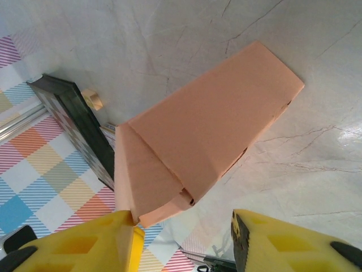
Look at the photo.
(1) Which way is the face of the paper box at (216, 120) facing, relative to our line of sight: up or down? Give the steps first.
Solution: Normal (right, down, forward): (0.23, -0.41, -0.88)
Result: up
